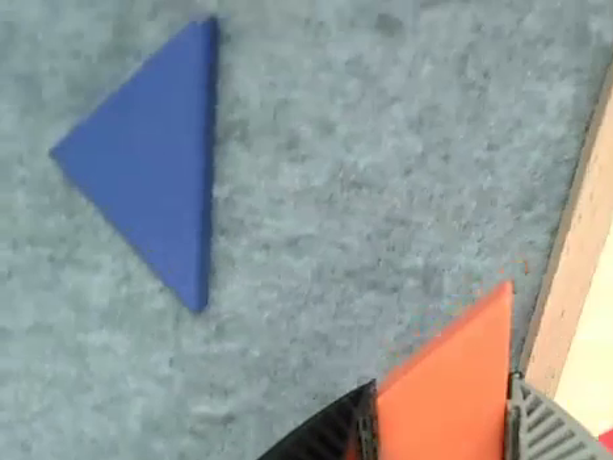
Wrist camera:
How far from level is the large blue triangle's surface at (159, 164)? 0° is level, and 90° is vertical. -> 1°
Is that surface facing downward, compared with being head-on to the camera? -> yes
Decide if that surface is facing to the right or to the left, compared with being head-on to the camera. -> left
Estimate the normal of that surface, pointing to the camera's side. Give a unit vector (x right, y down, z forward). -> (-0.18, 0.23, -0.96)
